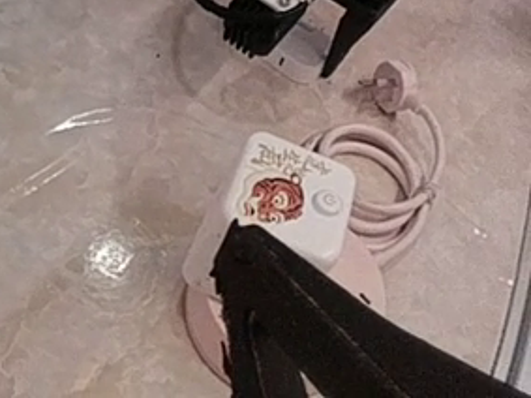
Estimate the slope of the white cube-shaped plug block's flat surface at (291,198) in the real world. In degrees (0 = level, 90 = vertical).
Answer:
2°
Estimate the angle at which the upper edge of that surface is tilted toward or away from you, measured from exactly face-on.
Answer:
away by 39°
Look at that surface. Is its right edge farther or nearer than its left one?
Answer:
farther
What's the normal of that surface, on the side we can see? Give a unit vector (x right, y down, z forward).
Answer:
(0.36, -0.58, -0.73)
